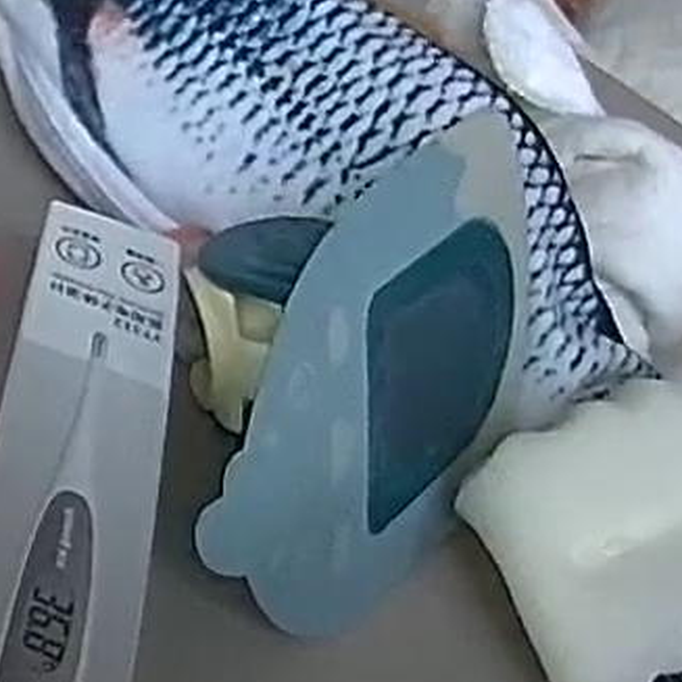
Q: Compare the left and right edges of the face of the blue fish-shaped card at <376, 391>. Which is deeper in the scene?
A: right
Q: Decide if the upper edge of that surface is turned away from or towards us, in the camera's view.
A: towards
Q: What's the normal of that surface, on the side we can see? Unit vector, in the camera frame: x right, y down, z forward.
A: x=0.84, y=0.22, z=-0.50
